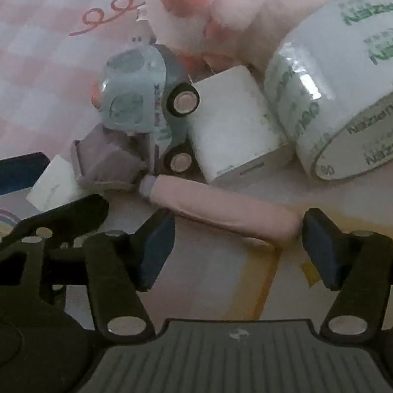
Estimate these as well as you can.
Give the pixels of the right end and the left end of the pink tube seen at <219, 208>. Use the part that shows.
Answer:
<299, 232> and <140, 182>
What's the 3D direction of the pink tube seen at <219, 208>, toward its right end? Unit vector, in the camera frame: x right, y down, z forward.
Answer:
[0.93, 0.30, -0.22]
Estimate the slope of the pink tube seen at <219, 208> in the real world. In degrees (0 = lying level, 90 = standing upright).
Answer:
3°.
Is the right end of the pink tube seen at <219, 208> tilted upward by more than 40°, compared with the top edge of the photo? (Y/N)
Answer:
N
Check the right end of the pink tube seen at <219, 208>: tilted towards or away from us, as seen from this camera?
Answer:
Towards us.
